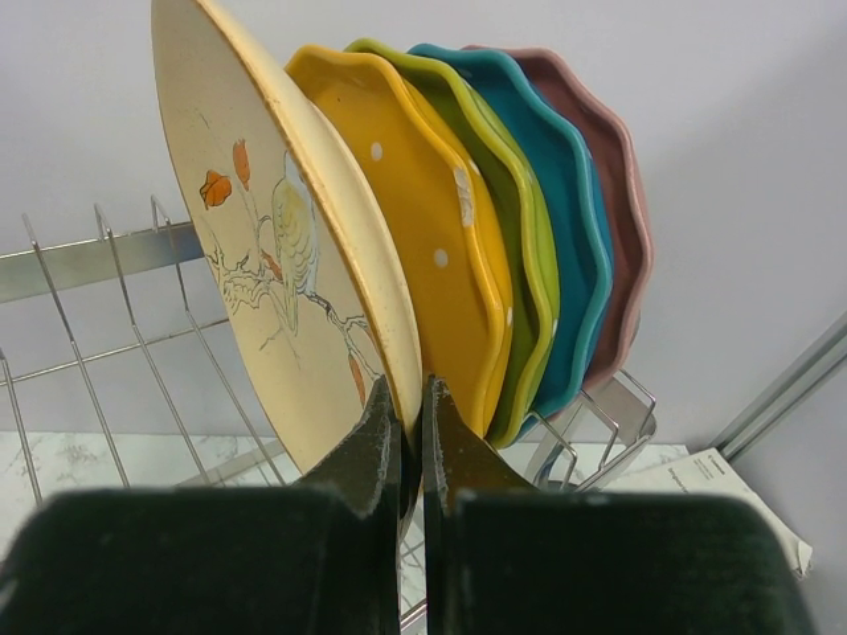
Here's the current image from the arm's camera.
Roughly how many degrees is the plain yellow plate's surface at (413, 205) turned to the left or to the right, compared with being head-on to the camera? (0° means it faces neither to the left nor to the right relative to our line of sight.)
to the left by 49°

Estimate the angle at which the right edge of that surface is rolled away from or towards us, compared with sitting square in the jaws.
towards us by 48°

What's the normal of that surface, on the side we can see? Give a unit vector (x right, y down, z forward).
(-0.74, 0.18, -0.65)

